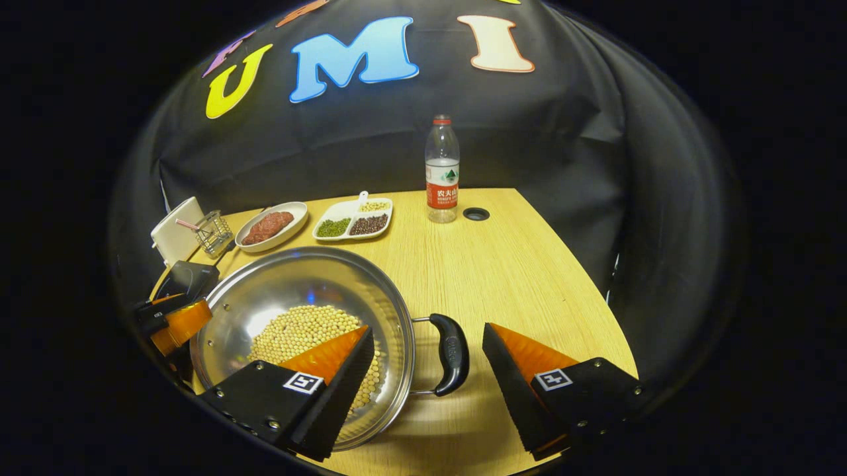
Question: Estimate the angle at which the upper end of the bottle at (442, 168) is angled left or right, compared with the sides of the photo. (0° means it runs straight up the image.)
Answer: 0°

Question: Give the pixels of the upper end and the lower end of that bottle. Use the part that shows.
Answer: (442, 114) and (441, 222)

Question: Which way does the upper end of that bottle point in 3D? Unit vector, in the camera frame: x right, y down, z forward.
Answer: [-0.02, -0.89, -0.45]

